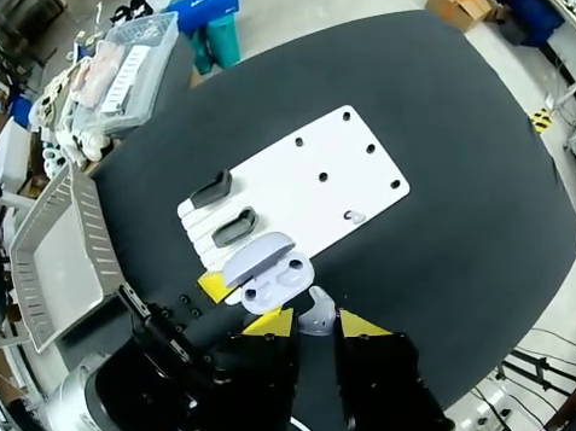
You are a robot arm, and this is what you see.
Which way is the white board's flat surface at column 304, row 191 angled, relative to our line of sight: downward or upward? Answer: upward
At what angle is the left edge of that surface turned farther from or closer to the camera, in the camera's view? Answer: 1 deg farther from the camera
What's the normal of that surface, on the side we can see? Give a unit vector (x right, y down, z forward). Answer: (-0.08, -0.13, -0.99)
